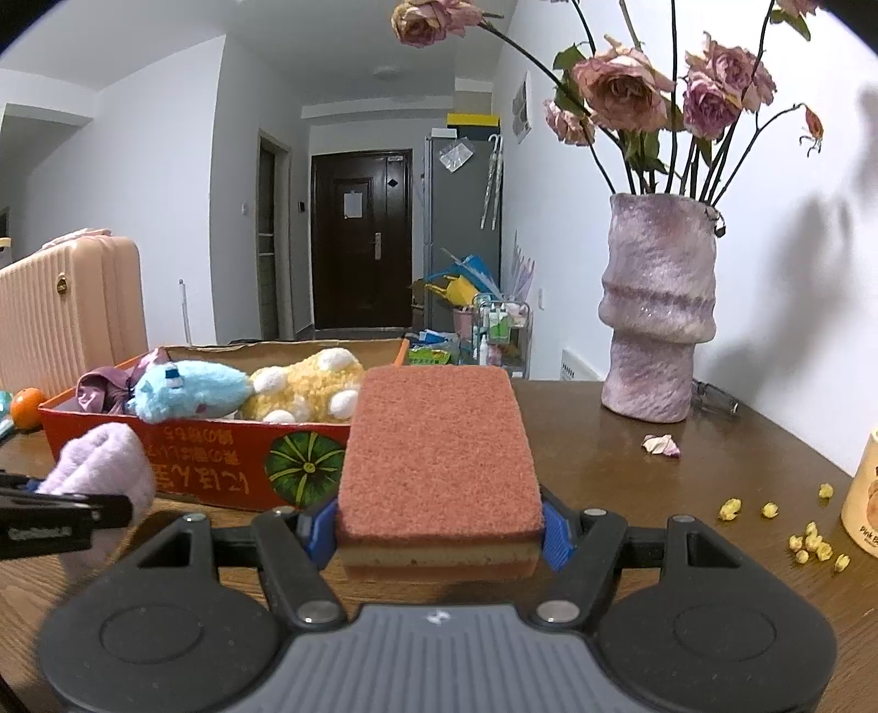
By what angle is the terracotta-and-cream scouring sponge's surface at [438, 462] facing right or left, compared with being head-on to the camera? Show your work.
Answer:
Normal (right, down, forward): [0.01, -0.84, -0.54]
Result: 1 degree right
